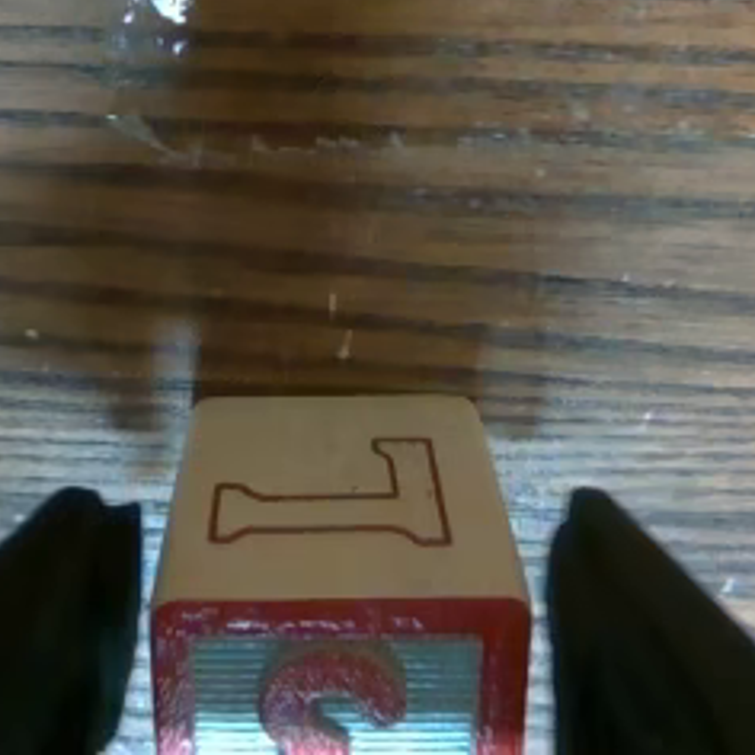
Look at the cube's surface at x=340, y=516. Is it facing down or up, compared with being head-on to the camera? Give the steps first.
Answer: Normal (right, down, forward): (0.03, -0.88, -0.48)
Result: up
